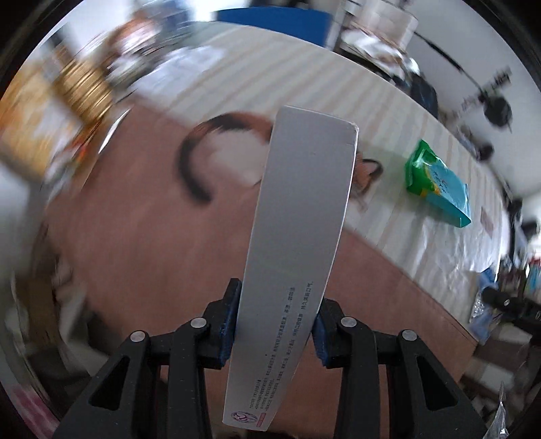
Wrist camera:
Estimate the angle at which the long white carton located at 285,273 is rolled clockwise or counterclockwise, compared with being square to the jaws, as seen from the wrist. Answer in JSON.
{"direction": "clockwise", "degrees": 10}
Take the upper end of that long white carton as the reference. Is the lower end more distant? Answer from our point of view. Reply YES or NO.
YES
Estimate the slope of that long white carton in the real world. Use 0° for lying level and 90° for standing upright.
22 degrees
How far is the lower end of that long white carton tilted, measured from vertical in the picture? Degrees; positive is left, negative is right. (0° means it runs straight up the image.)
13
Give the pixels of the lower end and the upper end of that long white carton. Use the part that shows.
243,428 and 316,111
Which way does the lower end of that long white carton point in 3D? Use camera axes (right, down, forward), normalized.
x=-0.19, y=0.98, z=0.11
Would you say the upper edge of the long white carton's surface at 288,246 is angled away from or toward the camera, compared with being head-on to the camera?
toward
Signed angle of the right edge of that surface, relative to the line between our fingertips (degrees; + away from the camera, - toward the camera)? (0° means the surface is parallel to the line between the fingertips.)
-4
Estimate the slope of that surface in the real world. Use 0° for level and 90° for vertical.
21 degrees
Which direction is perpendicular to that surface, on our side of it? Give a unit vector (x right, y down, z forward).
x=-0.06, y=0.09, z=-0.99
